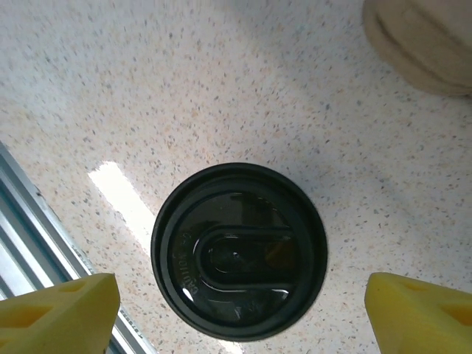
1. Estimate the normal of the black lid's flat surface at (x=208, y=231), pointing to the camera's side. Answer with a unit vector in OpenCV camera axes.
[-0.14, -0.04, -0.99]
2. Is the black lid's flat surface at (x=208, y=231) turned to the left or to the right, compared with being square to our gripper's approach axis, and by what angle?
Left by 8°
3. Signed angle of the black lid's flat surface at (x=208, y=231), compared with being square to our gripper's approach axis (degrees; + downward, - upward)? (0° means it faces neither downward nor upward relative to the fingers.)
-28
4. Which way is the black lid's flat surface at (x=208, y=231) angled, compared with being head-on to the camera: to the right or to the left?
Left
